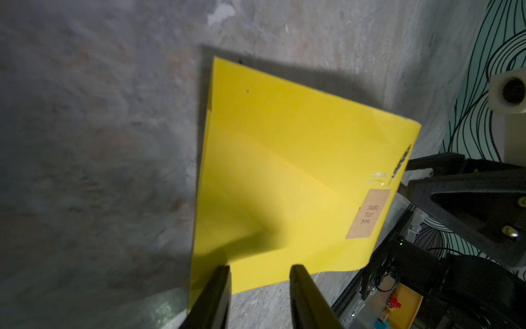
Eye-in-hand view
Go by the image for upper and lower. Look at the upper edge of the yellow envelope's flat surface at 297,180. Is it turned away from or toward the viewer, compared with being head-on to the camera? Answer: toward
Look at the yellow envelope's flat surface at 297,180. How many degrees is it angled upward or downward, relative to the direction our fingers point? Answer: 4° up
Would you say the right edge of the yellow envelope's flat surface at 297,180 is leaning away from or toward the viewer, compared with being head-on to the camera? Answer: away
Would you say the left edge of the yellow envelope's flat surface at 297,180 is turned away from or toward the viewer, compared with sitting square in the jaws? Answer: toward
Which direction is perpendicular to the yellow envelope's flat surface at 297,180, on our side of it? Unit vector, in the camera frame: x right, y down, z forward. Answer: (0.43, 0.34, -0.84)
